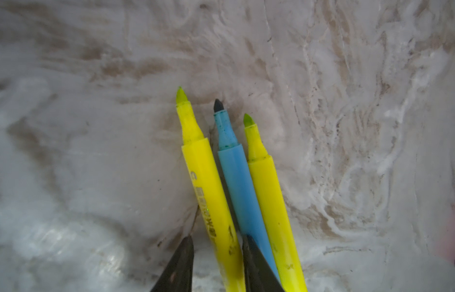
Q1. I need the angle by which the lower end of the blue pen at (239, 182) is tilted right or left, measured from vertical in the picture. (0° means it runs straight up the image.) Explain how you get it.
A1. Ends: lower (271, 282); upper (213, 100)
Result: right by 17°

